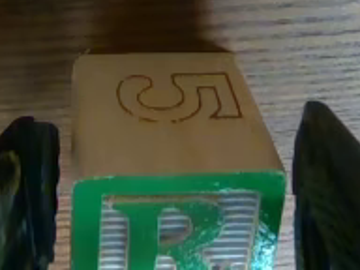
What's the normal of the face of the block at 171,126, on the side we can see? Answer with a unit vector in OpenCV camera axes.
(0.05, -0.79, -0.61)
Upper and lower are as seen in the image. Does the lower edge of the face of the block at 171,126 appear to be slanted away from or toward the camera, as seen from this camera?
Toward the camera.
